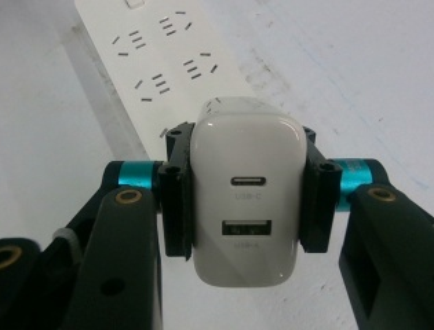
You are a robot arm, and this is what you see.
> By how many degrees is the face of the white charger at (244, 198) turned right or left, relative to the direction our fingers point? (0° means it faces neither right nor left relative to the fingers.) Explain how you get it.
Normal (right, down, forward): (0.00, 0.27, -0.96)
Fingers: (-0.02, -0.30, 0.96)
Result: 1 degree left
